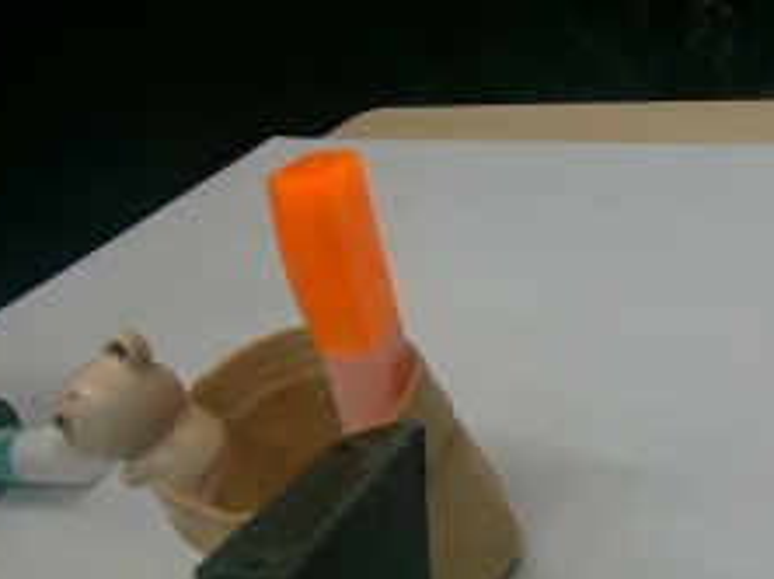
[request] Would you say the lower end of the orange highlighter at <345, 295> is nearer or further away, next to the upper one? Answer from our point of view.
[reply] Further away
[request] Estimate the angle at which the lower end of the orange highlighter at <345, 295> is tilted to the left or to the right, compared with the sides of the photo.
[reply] 17° to the right
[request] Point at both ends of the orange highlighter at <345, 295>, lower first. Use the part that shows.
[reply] <385, 425> and <303, 154>
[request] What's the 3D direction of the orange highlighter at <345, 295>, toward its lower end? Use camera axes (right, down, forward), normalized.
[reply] [0.23, 0.93, 0.28]
